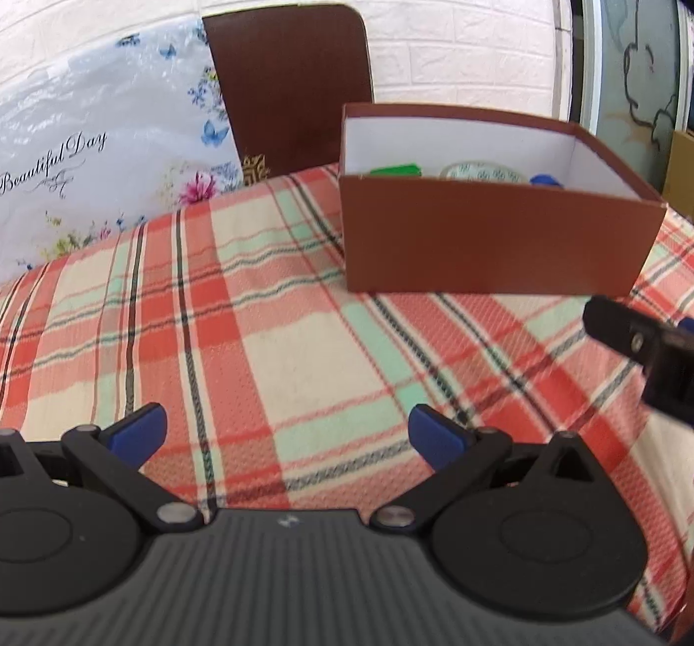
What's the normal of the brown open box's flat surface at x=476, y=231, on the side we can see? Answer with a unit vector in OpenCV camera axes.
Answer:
(-0.05, 0.77, -0.63)
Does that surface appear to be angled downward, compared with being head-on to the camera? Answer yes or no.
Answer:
Yes.
